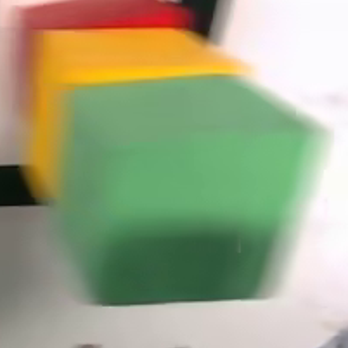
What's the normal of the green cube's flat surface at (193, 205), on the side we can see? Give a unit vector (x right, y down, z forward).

x=0.36, y=0.38, z=-0.85

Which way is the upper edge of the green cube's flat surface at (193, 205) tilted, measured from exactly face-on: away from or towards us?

towards us

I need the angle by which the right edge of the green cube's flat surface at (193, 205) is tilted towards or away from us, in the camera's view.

24 deg away from us

